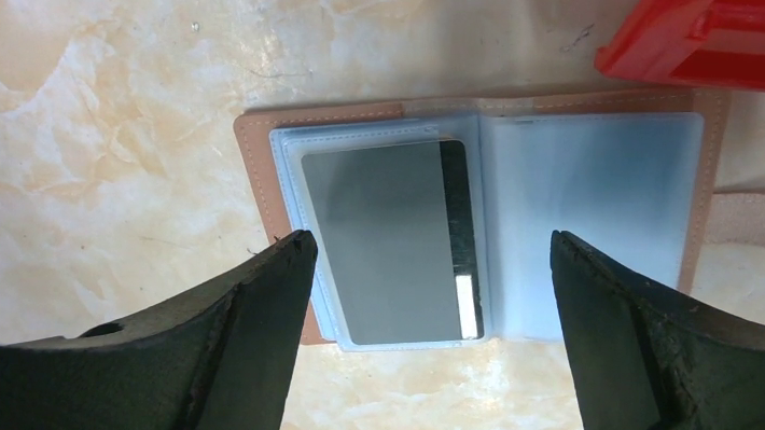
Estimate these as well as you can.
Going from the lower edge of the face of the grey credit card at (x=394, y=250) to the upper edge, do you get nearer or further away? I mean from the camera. Nearer
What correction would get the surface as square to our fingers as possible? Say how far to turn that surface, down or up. Turn it 24 degrees down
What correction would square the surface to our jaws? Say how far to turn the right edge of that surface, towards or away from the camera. Turn it 4 degrees away from the camera
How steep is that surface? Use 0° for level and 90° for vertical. 1 degree
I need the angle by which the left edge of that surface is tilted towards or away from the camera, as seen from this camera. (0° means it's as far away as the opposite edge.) 9 degrees away
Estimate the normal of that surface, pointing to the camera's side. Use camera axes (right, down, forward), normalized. x=-0.15, y=0.50, z=-0.85
